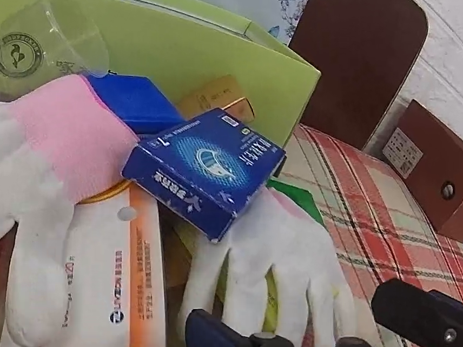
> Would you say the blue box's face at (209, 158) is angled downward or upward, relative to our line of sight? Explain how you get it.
Normal (right, down, forward): [0.48, -0.76, -0.43]
Result: upward
